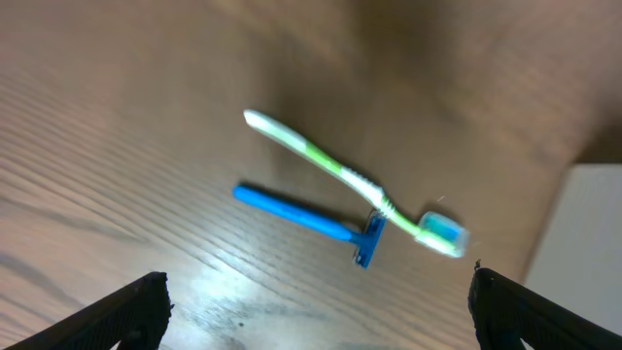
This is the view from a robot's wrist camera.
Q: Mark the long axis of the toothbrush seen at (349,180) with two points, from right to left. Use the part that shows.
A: (459,260) and (246,106)
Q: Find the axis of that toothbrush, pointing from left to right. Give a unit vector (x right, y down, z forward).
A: [0.81, 0.58, 0.03]
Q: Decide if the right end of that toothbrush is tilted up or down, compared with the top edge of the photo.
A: Down
